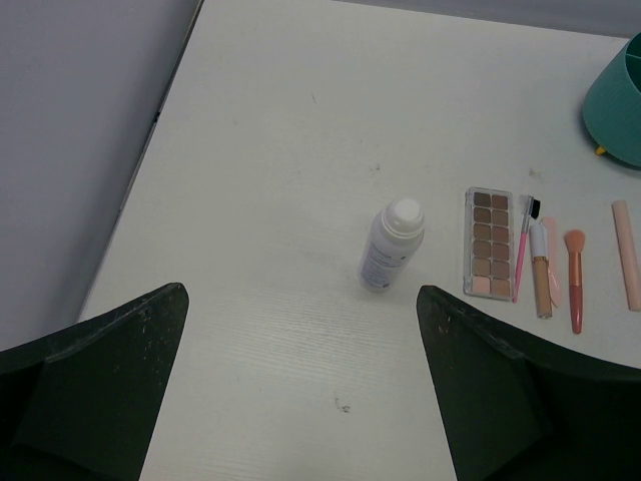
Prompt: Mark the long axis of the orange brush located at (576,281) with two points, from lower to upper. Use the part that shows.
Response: (577,334) and (574,229)

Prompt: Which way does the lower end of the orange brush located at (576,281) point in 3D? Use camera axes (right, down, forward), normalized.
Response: x=-0.21, y=0.90, z=-0.38

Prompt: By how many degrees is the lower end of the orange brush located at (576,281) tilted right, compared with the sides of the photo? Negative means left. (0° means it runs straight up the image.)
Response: 2

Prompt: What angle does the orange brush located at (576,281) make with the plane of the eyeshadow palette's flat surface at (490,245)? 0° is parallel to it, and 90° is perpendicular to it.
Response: 1°

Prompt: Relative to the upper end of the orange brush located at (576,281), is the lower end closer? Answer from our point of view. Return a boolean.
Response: true

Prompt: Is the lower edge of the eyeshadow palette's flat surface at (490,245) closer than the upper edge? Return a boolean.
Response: true

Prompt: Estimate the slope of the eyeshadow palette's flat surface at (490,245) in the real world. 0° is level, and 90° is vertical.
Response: 1°

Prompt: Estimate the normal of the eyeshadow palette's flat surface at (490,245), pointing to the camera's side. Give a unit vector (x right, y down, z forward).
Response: x=0.00, y=-0.38, z=-0.93

